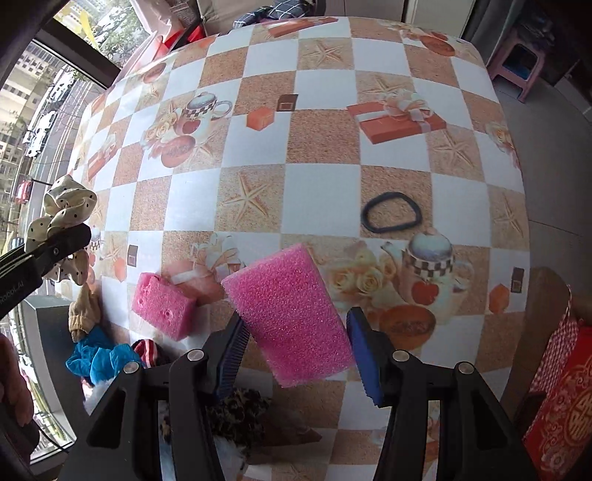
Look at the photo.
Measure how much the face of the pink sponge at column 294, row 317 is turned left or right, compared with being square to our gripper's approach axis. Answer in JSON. {"direction": "left", "degrees": 4}
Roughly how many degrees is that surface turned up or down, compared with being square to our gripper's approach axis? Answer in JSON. {"direction": "up", "degrees": 11}
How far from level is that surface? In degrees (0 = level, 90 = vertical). 8°.
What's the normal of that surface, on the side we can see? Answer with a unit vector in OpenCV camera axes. (-0.08, 0.01, -1.00)
